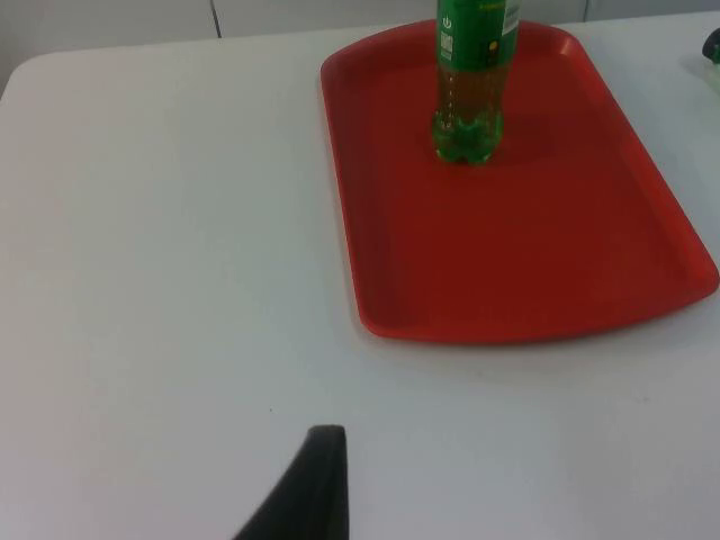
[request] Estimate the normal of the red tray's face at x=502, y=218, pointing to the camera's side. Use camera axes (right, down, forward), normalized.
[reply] (-0.04, -0.65, -0.75)
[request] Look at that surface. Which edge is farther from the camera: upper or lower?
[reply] the upper edge
